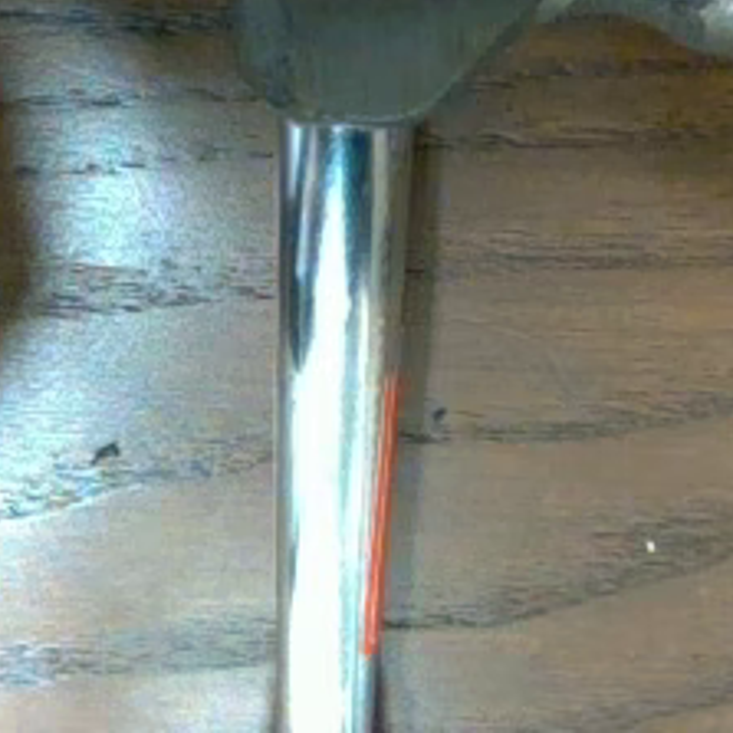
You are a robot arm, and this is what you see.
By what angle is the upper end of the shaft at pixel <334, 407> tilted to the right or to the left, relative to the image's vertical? 2° right
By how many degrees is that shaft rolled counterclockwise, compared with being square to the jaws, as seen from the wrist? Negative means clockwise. -2
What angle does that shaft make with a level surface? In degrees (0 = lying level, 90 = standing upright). 1°
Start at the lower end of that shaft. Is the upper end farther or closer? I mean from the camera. closer
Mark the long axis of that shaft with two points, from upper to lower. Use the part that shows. <342, 121> and <325, 732>
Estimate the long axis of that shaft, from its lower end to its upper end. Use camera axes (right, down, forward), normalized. x=0.04, y=-0.76, z=-0.65
